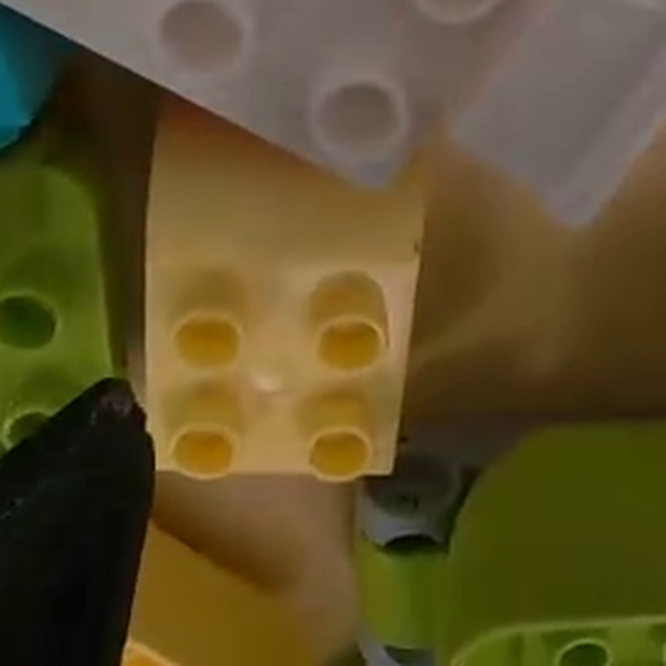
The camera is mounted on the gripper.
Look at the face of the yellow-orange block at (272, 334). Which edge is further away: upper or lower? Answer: the lower edge
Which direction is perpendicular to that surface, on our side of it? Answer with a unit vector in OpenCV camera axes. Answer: x=0.01, y=0.55, z=-0.83
